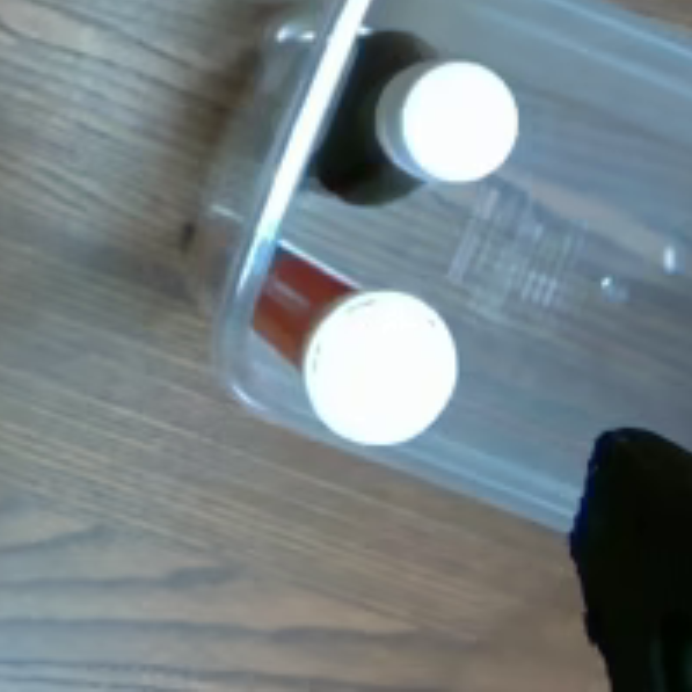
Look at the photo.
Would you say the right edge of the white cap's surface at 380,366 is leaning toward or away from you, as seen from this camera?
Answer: Away.
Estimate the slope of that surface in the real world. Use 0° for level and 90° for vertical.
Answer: 2 deg.
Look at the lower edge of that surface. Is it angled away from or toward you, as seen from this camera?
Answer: Away.
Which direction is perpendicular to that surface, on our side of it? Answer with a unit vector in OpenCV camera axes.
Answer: (0.31, 0.21, -0.93)
